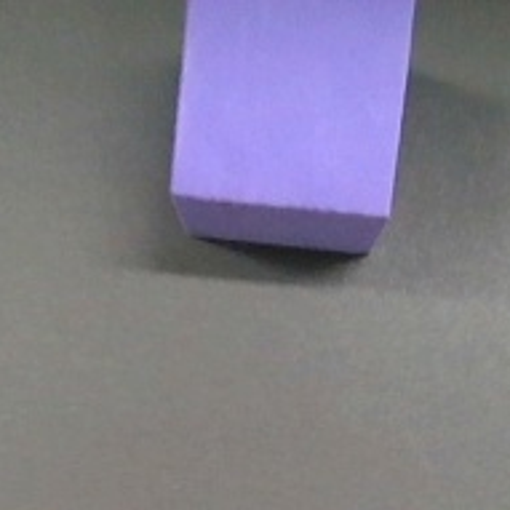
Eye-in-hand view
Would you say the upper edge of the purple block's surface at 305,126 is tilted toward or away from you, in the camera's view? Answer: Away from me
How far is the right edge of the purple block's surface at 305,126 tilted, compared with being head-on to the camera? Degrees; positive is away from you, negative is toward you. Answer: -3
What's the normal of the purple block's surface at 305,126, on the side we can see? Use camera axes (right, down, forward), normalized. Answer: (-0.10, -0.15, -0.98)
